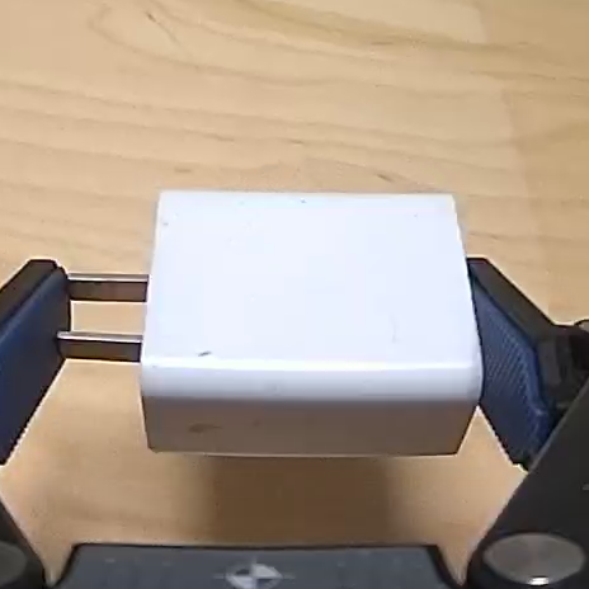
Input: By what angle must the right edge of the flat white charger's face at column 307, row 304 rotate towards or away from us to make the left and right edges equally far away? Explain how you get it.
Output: Normal (right, down, forward): (-0.01, -0.65, -0.76)
Result: 0°
